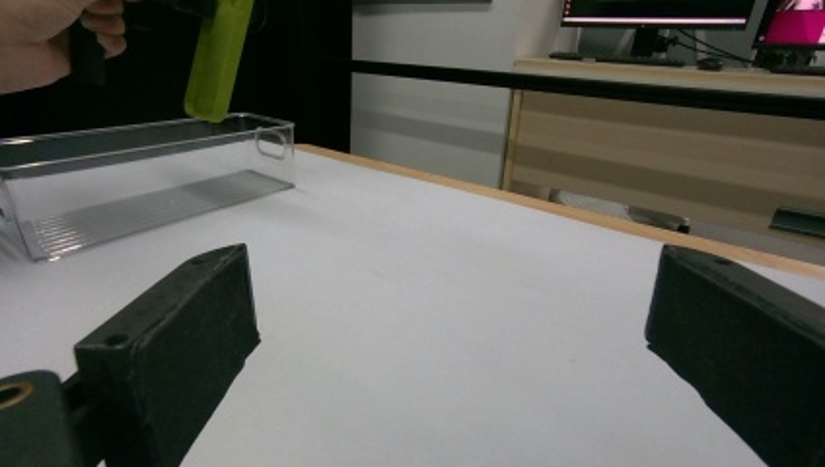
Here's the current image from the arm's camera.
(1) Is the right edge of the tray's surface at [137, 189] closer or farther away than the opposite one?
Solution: farther away
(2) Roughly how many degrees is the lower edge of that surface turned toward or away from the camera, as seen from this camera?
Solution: away from the camera by 13 degrees
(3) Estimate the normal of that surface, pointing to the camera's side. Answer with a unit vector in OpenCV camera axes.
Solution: [0.82, 0.27, -0.51]
